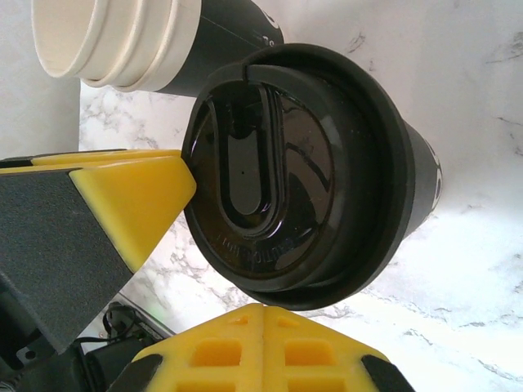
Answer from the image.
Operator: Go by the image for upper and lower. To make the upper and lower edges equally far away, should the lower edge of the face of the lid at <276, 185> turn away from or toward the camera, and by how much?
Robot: turn it toward the camera by 5°
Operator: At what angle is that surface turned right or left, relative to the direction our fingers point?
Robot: left by 41°
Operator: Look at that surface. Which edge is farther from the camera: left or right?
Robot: left
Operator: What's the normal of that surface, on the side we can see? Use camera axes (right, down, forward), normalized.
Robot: [-0.64, 0.09, -0.76]
